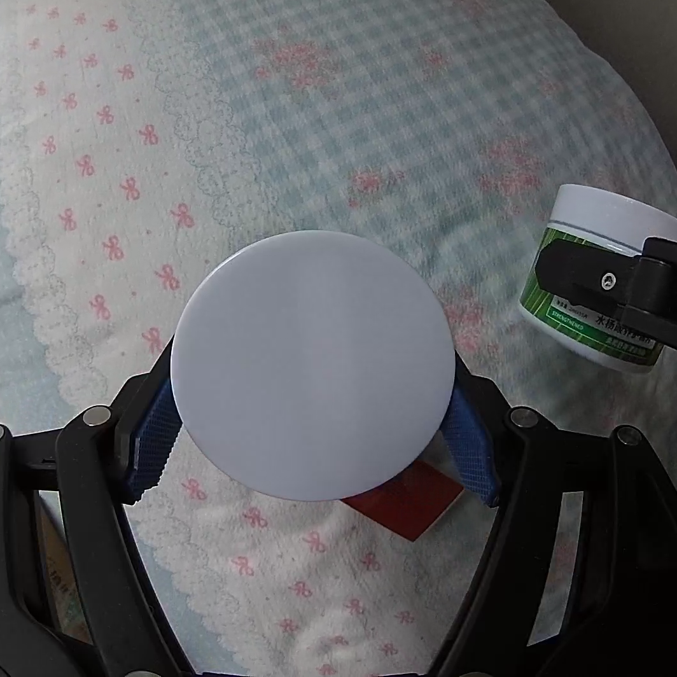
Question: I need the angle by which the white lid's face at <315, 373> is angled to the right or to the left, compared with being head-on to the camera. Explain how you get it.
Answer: Normal (right, down, forward): (0.12, 0.12, -0.98)
Result: Right by 4 deg.

